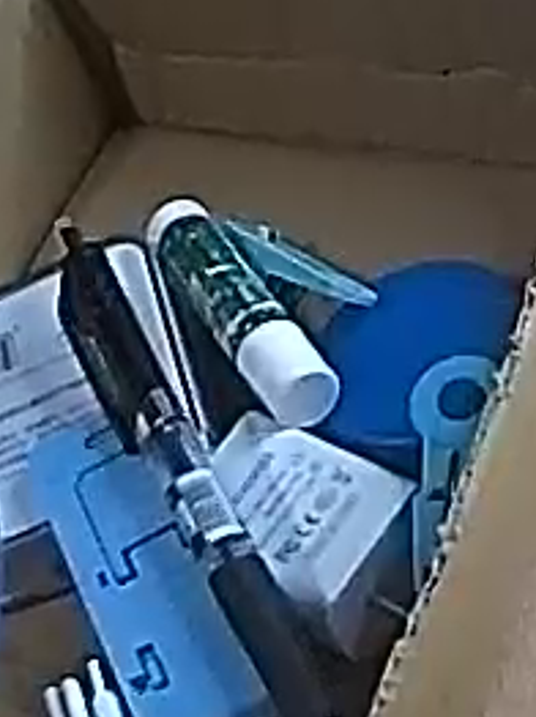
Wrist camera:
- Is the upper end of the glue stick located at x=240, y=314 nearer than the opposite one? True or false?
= false
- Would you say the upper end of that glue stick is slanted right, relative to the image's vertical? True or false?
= false
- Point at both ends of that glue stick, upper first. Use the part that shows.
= x=160, y=207 and x=321, y=421
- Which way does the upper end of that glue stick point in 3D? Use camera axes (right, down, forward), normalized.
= (-0.44, -0.59, 0.68)
